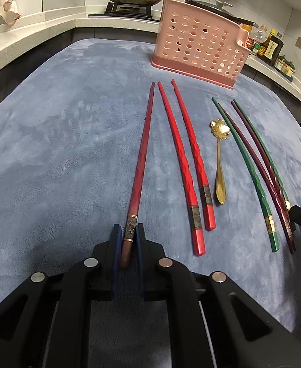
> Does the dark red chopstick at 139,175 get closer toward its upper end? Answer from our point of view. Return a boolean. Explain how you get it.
Ends: upper 153,82; lower 123,267
Axis, lower to upper (right, down, forward): [0.10, -0.84, 0.53]
Result: False
